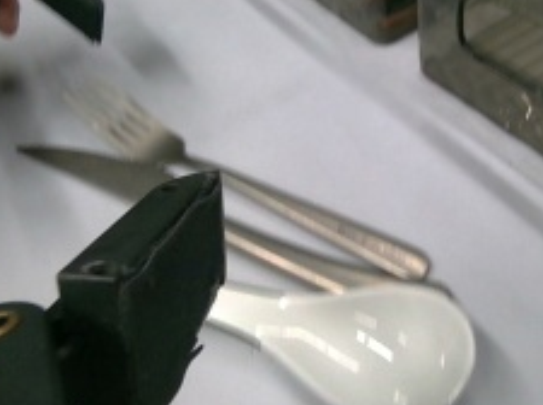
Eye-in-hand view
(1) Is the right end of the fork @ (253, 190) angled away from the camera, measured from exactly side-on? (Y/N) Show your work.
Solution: Ends: right (426, 273); left (60, 95)
Axis, left to right (right, down, forward): x=0.73, y=0.37, z=-0.57
Result: N
